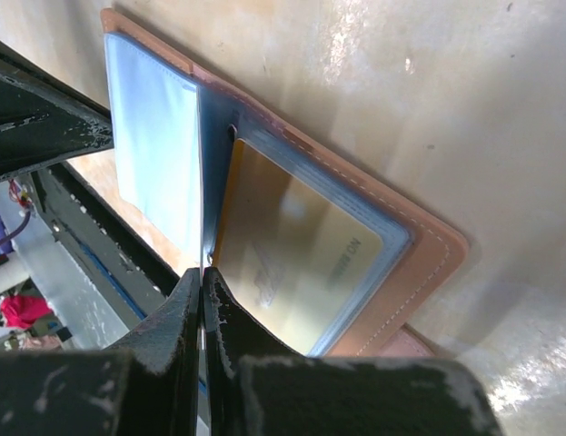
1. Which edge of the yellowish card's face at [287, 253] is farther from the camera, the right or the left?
Left.
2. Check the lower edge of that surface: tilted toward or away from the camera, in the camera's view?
Away.
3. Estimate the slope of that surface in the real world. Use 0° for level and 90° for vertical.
2°.
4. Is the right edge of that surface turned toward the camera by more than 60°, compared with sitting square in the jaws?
No.
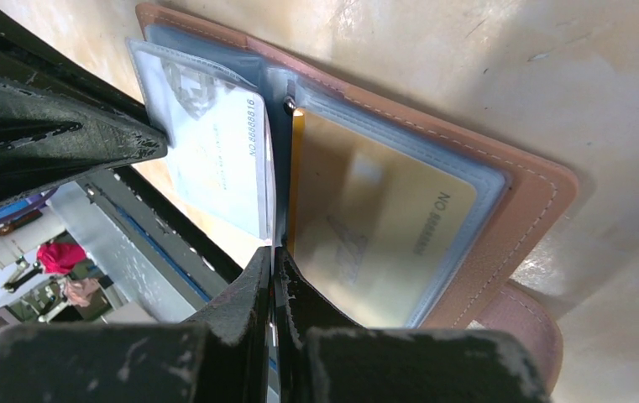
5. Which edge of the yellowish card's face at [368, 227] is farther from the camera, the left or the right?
Left.
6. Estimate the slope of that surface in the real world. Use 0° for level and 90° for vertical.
3°.
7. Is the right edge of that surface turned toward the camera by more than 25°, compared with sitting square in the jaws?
Yes.
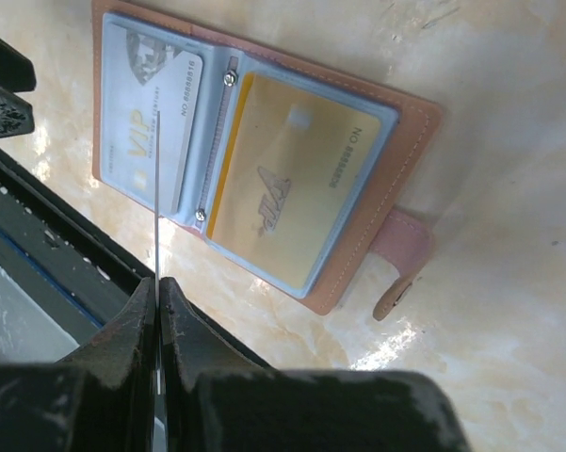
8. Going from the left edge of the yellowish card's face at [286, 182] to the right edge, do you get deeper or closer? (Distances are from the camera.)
Closer.
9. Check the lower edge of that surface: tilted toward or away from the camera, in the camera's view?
Away.
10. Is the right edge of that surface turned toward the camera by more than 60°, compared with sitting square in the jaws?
No.
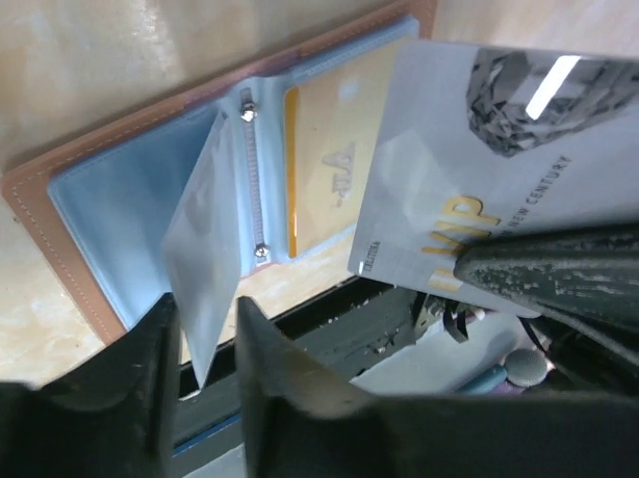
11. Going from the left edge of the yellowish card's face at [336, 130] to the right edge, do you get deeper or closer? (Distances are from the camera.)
Deeper.
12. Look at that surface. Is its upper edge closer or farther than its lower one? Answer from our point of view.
Closer.
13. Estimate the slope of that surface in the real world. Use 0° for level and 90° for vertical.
3°.
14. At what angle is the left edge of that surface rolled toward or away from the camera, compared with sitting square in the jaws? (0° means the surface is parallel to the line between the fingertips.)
25° toward.
